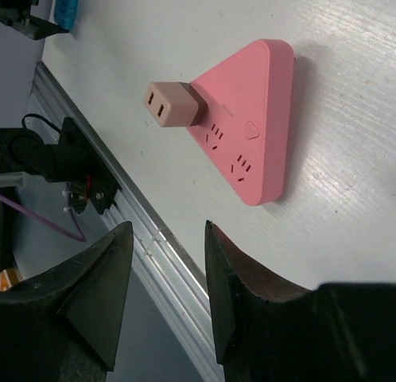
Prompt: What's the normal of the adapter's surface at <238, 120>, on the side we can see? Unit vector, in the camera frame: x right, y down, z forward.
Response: [-0.76, 0.21, -0.62]

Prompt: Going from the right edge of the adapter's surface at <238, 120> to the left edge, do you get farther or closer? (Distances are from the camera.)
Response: farther

